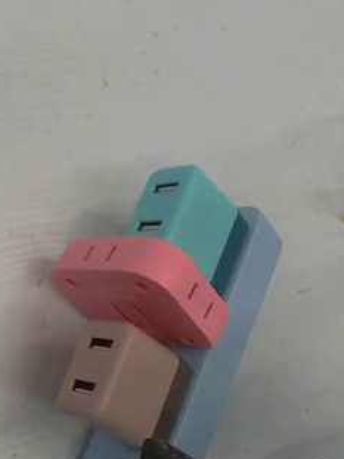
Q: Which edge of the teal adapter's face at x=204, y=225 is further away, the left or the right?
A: Right
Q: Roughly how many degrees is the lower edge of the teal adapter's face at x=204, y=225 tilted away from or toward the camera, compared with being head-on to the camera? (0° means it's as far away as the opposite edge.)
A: 5 degrees toward
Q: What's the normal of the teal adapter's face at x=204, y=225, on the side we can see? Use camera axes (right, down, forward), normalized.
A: (0.74, -0.05, -0.67)
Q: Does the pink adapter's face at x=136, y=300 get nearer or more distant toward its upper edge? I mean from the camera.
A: Nearer
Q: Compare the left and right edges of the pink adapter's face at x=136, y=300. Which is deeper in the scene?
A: Left
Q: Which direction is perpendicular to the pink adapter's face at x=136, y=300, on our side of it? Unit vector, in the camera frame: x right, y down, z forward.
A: (-0.41, 0.75, -0.52)
